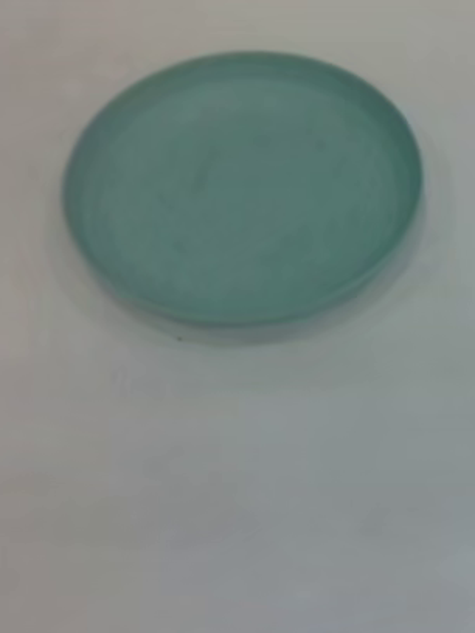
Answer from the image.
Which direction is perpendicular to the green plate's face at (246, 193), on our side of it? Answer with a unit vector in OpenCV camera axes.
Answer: x=-0.12, y=-0.56, z=-0.82
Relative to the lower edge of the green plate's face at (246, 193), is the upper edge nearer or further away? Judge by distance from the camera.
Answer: Further away
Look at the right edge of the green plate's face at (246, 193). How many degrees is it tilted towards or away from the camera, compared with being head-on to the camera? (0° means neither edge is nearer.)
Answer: 8 degrees towards the camera
